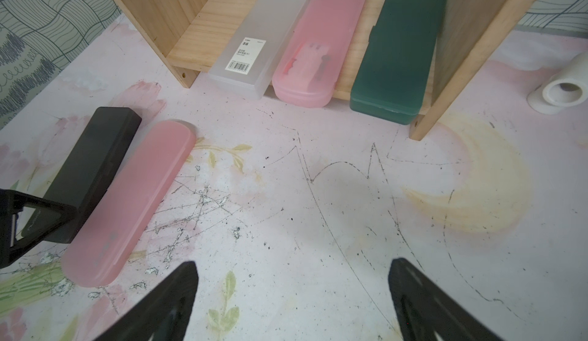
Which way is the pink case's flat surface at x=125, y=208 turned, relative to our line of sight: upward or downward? up
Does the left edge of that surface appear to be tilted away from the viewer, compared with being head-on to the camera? yes
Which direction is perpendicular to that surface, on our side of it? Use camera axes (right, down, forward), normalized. (-0.10, -0.38, -0.92)
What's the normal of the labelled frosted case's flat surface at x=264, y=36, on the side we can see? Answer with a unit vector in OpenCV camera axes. (-0.13, -0.37, -0.92)
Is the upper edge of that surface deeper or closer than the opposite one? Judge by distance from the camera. deeper
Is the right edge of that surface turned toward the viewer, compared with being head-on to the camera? yes
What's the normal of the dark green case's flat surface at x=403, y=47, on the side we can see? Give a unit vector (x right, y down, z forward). (-0.16, -0.36, -0.92)
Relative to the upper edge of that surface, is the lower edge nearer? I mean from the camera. yes
